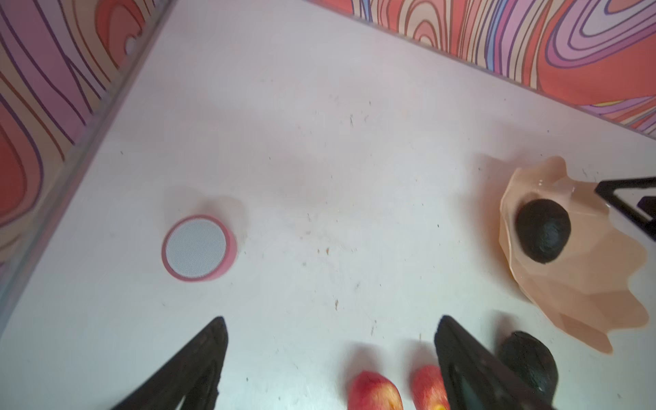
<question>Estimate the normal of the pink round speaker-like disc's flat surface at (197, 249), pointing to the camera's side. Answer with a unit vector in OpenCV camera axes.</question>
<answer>[0.23, -0.27, -0.94]</answer>
